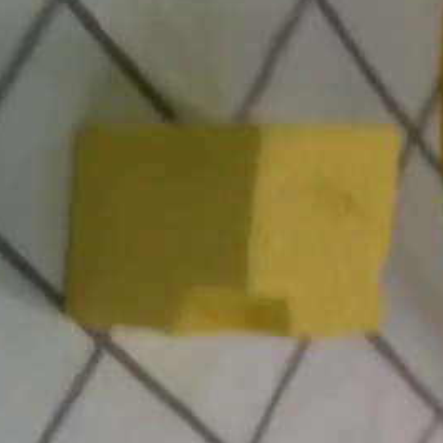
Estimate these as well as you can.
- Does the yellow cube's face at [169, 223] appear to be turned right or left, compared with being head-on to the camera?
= left
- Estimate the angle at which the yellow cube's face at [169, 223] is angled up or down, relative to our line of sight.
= 2 degrees up
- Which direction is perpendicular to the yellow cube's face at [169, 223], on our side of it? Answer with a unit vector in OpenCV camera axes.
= x=-0.60, y=-0.03, z=-0.80
